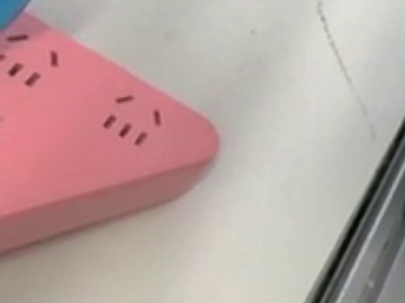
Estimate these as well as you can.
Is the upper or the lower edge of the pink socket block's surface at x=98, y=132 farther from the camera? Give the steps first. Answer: Normal (right, down, forward): x=0.46, y=-0.51, z=-0.73
Result: Upper.
